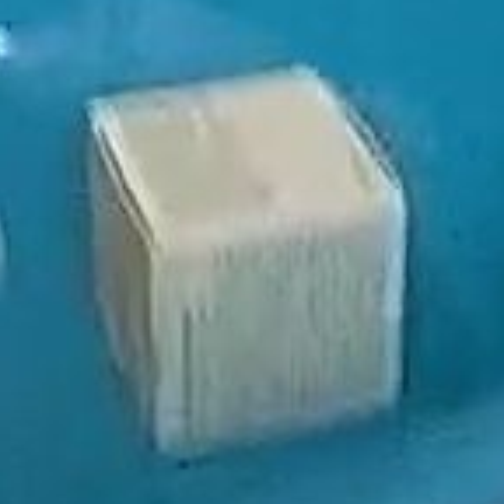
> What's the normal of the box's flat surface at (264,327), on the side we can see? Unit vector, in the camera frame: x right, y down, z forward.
[0.23, 0.58, -0.78]
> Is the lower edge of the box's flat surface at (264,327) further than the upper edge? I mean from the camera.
yes
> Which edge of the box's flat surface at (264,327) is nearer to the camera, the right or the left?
the left edge
